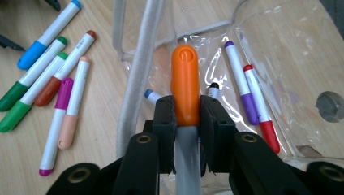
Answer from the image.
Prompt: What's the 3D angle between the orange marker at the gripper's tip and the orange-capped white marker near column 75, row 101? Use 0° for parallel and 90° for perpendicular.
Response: 9°

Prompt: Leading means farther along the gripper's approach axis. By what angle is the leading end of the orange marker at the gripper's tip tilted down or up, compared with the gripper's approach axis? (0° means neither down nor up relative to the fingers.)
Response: up by 59°

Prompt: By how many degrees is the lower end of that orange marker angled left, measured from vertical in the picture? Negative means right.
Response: -3

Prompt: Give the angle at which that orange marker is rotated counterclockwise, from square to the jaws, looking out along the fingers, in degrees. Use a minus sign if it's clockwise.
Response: 3

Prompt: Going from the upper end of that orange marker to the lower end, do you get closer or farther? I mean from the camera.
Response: closer

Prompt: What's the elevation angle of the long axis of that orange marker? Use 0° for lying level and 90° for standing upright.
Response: 2°

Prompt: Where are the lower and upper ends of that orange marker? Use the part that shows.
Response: column 188, row 125 and column 184, row 44

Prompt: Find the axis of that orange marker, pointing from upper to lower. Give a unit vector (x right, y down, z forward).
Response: [0.03, 0.97, -0.23]

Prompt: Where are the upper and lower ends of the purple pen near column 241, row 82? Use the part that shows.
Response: column 228, row 41 and column 255, row 124

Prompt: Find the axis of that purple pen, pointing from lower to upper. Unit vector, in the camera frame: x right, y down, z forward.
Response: [-0.24, -0.95, 0.18]

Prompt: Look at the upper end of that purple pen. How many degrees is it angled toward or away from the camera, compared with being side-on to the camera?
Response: away by 9°

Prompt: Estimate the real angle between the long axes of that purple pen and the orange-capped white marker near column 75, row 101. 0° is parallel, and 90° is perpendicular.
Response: 21°

